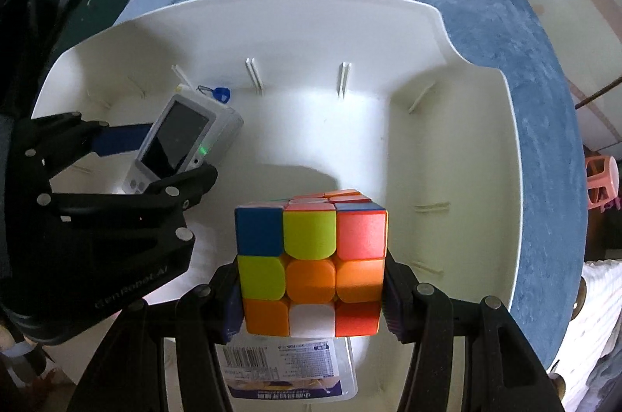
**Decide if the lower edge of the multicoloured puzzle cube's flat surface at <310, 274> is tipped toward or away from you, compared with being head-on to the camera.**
away from me

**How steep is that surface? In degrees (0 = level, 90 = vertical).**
11 deg

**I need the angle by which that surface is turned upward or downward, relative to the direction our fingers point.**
14 deg upward

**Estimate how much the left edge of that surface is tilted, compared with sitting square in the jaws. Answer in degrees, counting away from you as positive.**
2

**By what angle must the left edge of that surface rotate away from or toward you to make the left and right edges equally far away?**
turn it 3 deg toward me

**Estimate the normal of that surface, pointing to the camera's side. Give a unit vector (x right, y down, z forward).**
x=-0.05, y=0.12, z=-0.99

